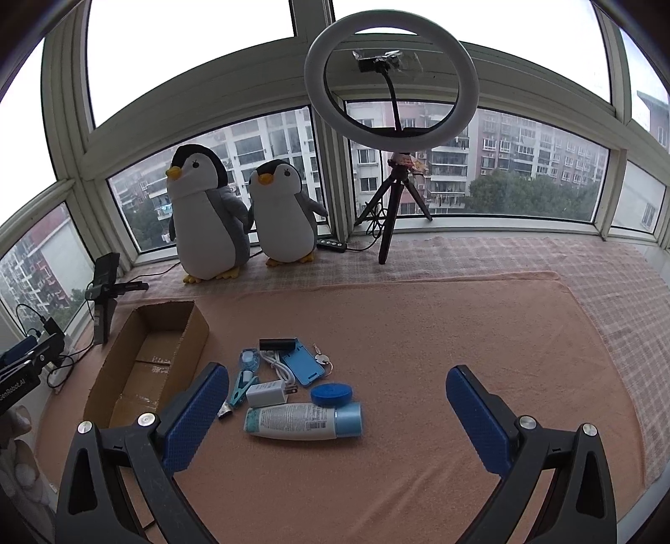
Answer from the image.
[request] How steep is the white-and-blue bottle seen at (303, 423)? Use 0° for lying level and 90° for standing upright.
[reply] 4 deg
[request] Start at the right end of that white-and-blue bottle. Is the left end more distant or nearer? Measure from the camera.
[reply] More distant
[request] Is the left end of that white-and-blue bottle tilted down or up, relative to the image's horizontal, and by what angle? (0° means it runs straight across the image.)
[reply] 0 deg
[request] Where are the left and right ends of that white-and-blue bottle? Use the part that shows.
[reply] (243, 421) and (362, 421)
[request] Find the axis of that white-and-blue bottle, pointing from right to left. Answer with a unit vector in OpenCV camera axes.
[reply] x=-0.98, y=0.14, z=0.13
